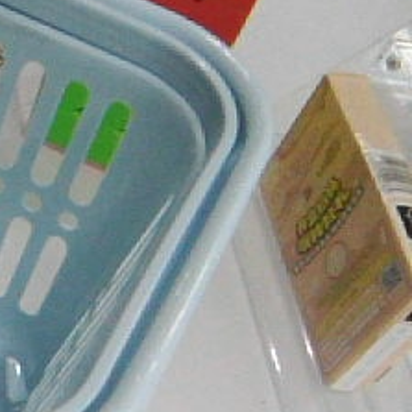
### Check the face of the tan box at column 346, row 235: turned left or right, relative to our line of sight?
Left.

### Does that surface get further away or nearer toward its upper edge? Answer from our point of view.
Further away.

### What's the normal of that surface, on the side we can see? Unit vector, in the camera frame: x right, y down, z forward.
x=-0.90, y=-0.11, z=-0.43

